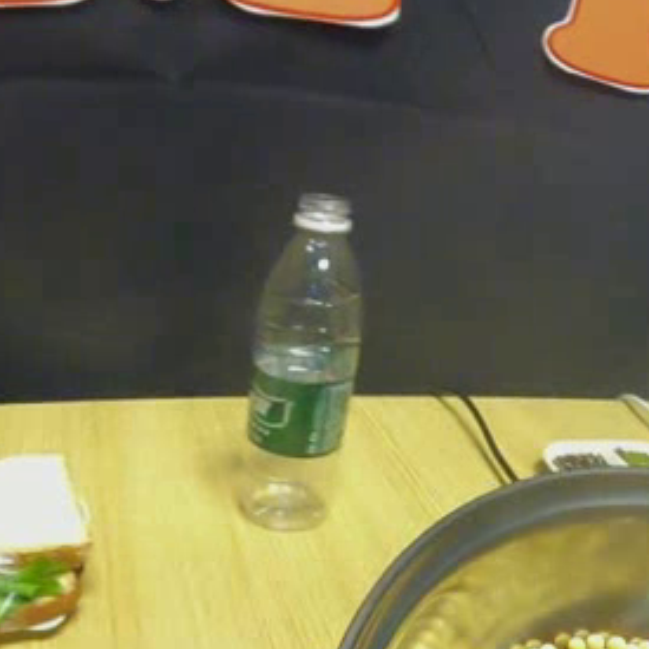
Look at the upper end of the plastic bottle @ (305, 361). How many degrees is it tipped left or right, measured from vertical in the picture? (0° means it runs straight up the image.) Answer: right by 7 degrees
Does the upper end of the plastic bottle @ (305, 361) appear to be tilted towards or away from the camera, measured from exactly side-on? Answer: towards
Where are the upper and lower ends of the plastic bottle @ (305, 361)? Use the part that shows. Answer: (325, 194) and (282, 528)
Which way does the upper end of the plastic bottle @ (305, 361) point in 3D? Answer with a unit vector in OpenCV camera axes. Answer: x=0.12, y=-0.98, z=-0.15
